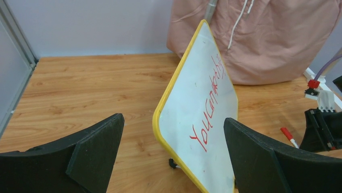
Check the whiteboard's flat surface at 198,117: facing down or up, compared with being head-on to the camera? up
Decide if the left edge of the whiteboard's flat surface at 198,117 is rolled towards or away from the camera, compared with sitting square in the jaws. towards the camera
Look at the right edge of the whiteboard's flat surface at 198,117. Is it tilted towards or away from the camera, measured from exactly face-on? away from the camera
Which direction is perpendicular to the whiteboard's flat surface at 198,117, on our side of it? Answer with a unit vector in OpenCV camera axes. [0.82, -0.20, -0.54]
